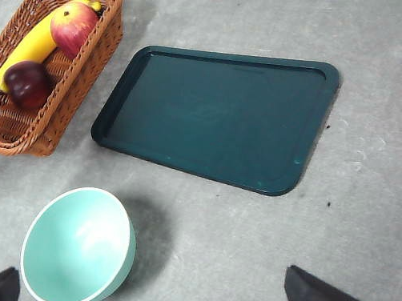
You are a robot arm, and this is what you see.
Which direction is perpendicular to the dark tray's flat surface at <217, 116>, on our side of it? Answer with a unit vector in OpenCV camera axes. x=-0.26, y=-0.52, z=-0.81
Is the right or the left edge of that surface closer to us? the right edge
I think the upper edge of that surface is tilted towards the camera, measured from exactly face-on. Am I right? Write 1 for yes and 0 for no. 0
